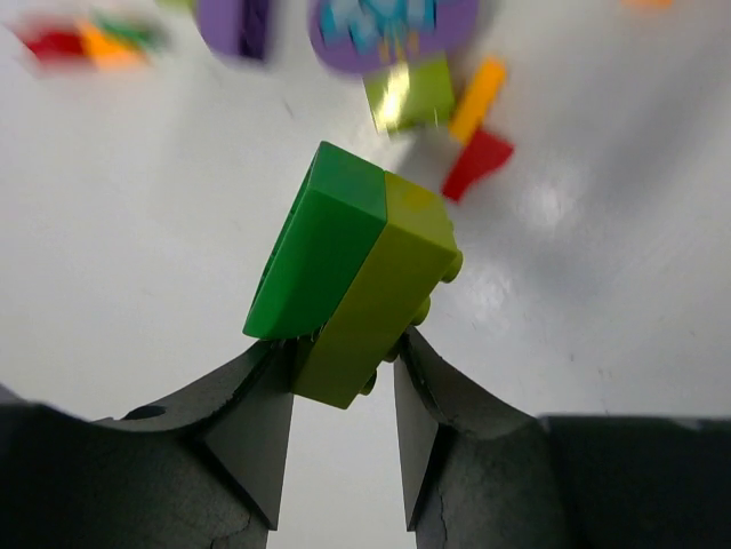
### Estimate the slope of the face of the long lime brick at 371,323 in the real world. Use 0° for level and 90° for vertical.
19°.

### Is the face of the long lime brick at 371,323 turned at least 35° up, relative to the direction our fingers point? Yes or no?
No.

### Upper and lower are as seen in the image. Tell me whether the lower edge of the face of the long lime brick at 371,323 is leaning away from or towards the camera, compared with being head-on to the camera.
Away.

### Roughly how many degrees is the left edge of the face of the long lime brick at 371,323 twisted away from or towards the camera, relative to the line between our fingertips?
0°.

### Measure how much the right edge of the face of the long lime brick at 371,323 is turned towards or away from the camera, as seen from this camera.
0°.

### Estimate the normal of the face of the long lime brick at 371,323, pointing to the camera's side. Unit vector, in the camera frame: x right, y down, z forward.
x=-0.02, y=0.60, z=-0.80

